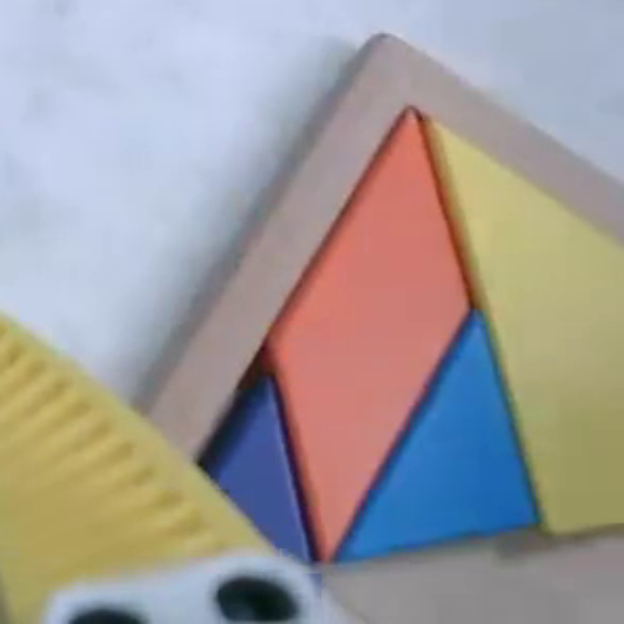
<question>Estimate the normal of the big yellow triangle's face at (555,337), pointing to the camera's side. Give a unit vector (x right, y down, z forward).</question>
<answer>(0.39, -0.05, -0.92)</answer>
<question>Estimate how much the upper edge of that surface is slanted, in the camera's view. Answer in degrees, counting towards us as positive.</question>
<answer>-3</answer>
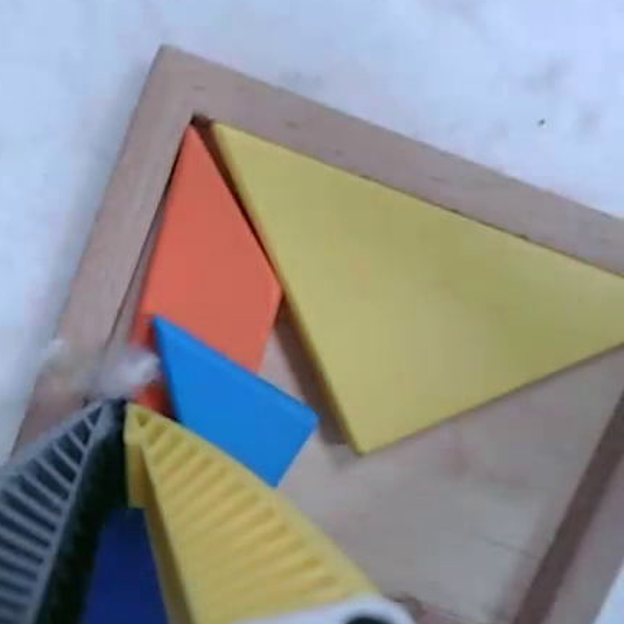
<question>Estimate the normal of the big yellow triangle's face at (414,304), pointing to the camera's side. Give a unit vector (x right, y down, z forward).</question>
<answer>(0.23, 0.10, -0.97)</answer>
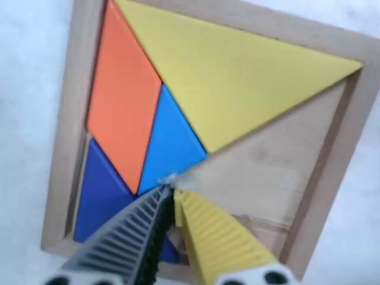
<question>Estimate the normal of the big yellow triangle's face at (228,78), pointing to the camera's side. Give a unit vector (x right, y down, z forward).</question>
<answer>(0.00, 0.19, -0.98)</answer>
